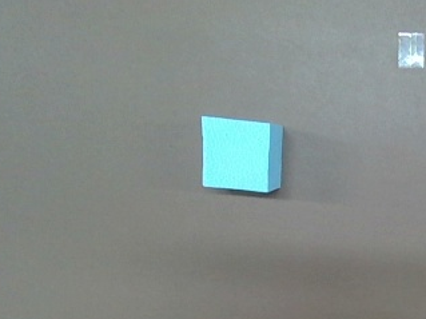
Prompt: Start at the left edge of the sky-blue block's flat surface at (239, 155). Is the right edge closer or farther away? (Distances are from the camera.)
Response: closer

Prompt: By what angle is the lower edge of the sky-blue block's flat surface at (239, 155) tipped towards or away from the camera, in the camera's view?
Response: away by 2°

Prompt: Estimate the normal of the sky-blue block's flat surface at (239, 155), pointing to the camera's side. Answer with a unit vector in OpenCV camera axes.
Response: x=-0.29, y=0.05, z=-0.96

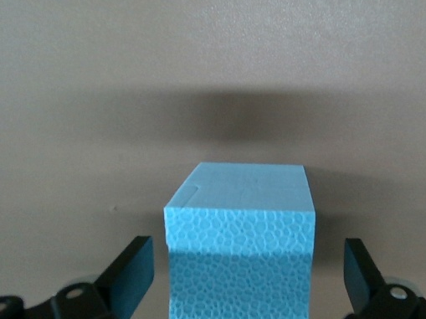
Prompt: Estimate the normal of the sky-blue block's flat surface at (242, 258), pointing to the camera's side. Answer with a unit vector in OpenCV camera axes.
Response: x=-0.18, y=0.26, z=-0.95

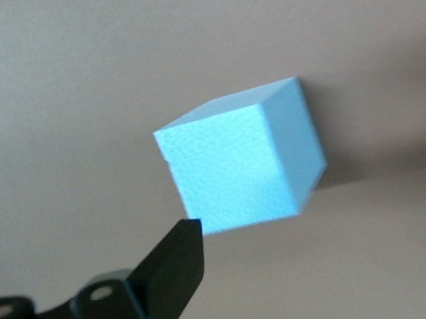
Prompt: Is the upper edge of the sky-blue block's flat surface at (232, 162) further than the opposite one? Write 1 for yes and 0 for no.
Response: 0

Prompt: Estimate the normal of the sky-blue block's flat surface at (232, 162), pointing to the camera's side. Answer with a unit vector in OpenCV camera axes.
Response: x=-0.46, y=0.34, z=-0.82

